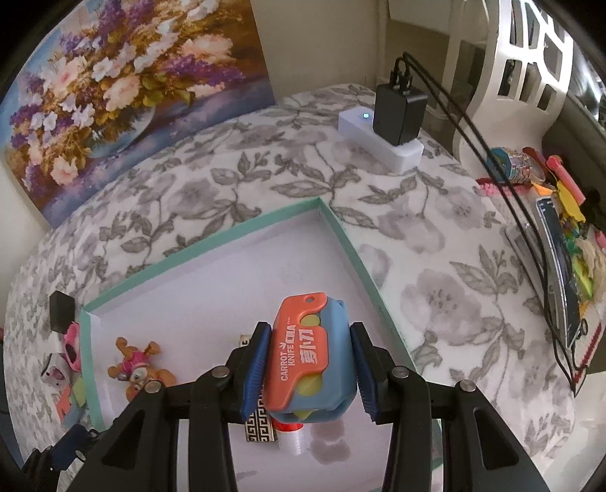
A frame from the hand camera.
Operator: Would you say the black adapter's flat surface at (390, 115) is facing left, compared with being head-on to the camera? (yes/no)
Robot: Yes
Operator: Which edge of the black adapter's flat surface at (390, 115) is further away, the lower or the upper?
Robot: Lower
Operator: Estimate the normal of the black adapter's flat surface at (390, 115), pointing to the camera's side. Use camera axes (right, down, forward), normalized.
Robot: x=-0.80, y=0.56, z=-0.20
